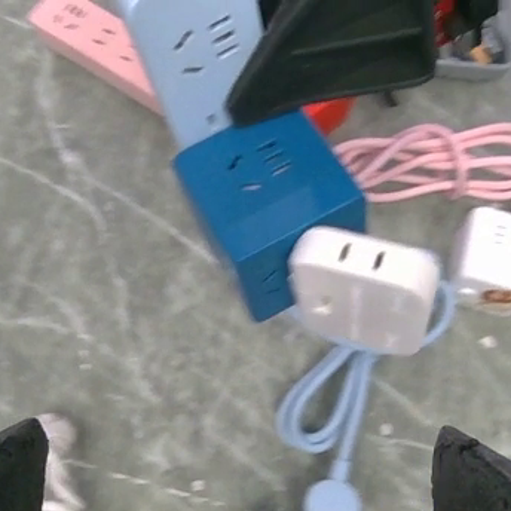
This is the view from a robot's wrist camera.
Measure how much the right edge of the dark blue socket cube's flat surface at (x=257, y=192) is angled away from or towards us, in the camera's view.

11 deg towards

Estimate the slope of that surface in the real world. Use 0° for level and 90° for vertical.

12 deg

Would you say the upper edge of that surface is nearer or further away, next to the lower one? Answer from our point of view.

further away

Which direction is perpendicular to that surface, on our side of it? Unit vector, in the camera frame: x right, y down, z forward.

x=-0.16, y=-0.49, z=-0.86

